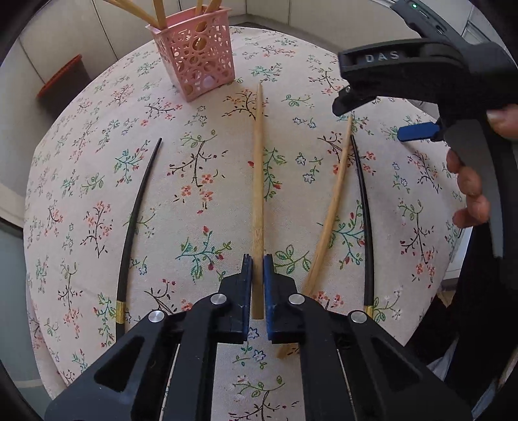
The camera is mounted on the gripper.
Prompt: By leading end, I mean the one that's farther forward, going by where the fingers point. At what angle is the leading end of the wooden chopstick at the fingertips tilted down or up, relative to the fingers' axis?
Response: 51° up

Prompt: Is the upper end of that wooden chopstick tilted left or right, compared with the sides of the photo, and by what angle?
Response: 1° right

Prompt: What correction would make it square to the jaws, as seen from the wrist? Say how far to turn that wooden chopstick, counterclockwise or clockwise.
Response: 0°

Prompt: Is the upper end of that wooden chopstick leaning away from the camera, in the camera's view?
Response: yep

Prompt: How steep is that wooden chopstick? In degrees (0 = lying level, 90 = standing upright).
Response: 4°

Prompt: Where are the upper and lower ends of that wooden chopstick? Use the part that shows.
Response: x=259, y=82 and x=257, y=319

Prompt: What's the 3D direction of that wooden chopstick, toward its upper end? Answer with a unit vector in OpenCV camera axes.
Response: x=0.01, y=-0.91, z=0.41

